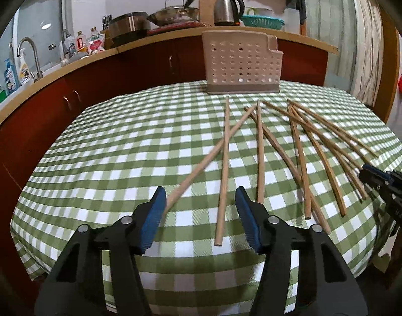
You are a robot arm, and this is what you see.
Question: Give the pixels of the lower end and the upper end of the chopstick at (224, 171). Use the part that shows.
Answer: (217, 246) and (227, 97)

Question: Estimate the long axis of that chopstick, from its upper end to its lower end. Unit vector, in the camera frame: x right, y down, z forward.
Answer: [-0.15, 0.71, -0.69]

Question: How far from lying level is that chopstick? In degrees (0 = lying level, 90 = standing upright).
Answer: 1 degree

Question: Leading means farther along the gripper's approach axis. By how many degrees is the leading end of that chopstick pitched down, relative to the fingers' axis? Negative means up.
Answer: -28

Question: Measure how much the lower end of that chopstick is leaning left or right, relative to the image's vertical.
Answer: Left by 4 degrees

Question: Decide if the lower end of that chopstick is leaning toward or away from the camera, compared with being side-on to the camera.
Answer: Toward

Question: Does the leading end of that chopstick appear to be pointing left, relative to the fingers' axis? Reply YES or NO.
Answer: NO

